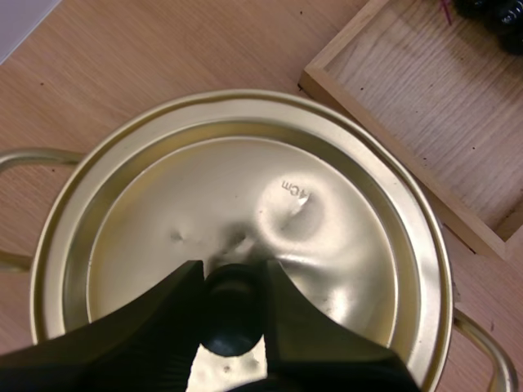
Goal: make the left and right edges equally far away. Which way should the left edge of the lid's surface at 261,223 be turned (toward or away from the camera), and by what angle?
Turn it toward the camera by 3°.
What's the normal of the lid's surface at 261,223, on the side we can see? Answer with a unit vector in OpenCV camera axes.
x=-0.05, y=0.01, z=-1.00
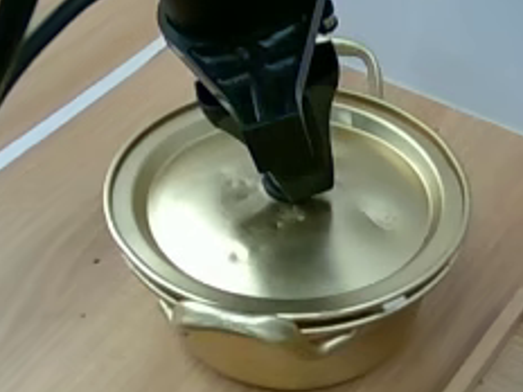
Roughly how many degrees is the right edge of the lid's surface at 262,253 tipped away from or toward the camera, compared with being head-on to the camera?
Toward by 2°.
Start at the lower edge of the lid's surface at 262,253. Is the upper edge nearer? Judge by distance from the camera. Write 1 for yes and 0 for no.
0
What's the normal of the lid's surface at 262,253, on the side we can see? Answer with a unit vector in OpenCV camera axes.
x=-0.02, y=-0.78, z=-0.63
